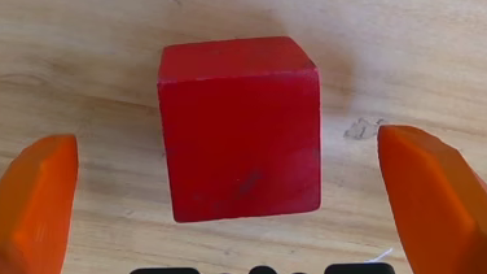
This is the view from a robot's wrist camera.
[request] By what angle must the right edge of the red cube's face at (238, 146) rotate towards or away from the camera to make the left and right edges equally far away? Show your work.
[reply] Normal (right, down, forward): x=0.11, y=0.36, z=-0.92
Result: Turn it towards the camera by 6 deg.
